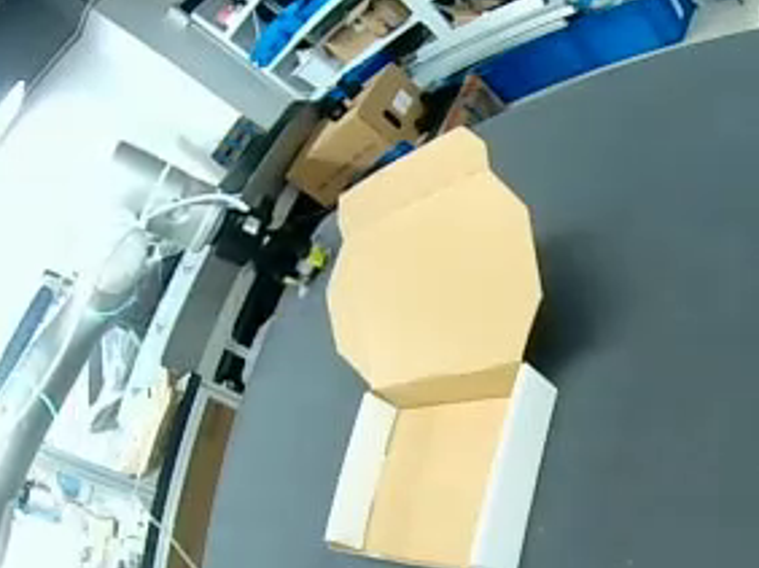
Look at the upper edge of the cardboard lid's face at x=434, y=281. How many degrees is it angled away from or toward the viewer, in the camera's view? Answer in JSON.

{"direction": "toward", "degrees": 6}

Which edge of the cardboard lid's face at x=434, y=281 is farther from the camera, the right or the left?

Left

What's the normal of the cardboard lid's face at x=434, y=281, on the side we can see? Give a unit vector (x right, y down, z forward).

x=-0.79, y=0.09, z=-0.60

